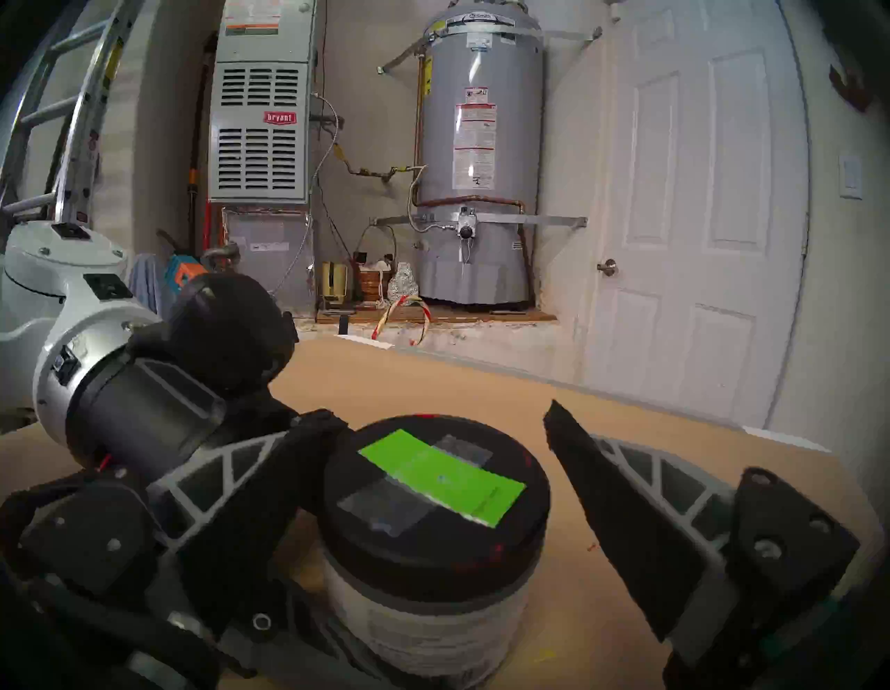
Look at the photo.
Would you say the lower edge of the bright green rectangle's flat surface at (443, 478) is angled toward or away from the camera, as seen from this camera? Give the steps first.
Normal (right, down, forward): [0.07, -0.93, -0.37]
Result: toward
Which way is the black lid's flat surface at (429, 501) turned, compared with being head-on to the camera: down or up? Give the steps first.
Normal (right, down, forward): [0.08, -0.92, -0.39]
Result: up
